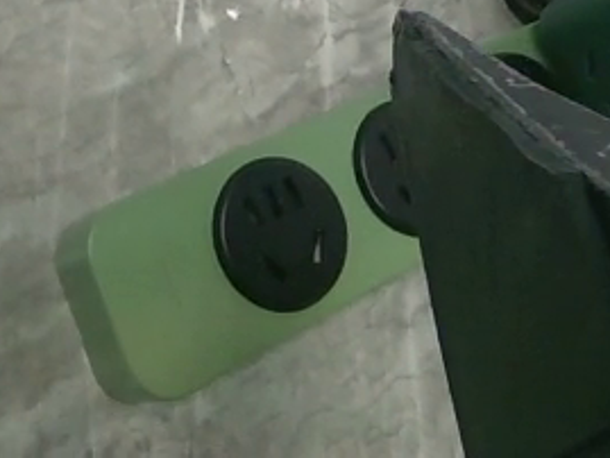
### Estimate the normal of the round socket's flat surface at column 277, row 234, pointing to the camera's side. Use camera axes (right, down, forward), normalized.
x=0.51, y=-0.12, z=-0.85

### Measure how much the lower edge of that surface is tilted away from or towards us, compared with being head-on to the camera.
8 deg towards.

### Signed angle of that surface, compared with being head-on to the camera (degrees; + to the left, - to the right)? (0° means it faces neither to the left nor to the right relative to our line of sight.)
-29

